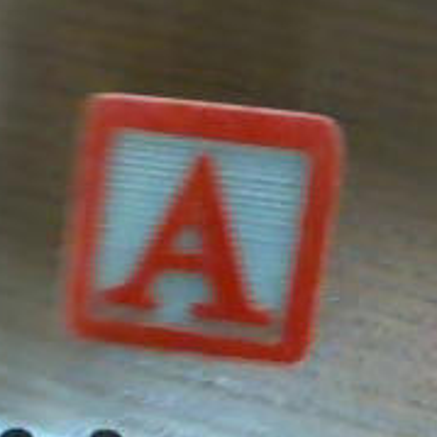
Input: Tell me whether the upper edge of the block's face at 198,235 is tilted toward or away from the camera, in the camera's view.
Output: toward
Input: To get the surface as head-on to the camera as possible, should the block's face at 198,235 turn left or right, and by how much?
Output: turn it 4° left
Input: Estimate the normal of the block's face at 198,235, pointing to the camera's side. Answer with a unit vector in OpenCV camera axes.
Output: (0.09, 0.14, -0.99)
